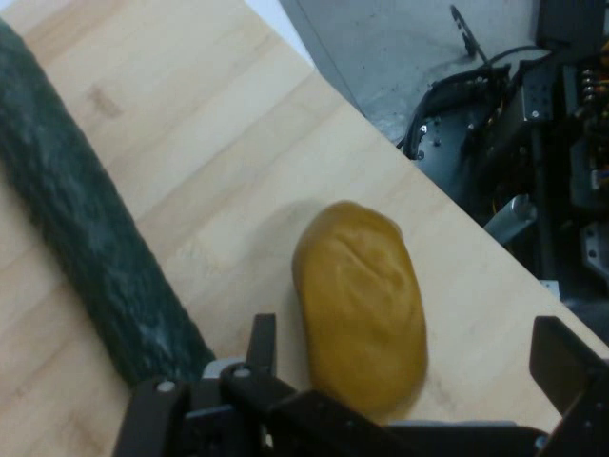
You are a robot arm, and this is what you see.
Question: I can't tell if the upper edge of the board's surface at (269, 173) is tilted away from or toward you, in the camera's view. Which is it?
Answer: Away

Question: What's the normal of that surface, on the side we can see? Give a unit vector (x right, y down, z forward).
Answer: x=0.04, y=-0.25, z=-0.97

